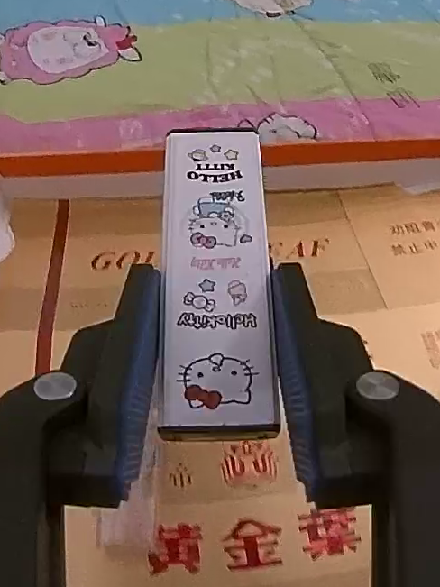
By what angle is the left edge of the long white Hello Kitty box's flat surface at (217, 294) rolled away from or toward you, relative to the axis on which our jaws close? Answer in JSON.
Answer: {"direction": "toward", "degrees": 2}
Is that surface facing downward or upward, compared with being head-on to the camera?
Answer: Up
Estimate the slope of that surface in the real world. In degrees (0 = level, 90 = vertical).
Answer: 13 deg
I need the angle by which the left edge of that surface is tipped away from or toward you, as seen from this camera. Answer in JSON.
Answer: {"direction": "toward", "degrees": 3}
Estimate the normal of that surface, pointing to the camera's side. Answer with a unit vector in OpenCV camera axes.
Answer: (0.06, -0.39, -0.92)
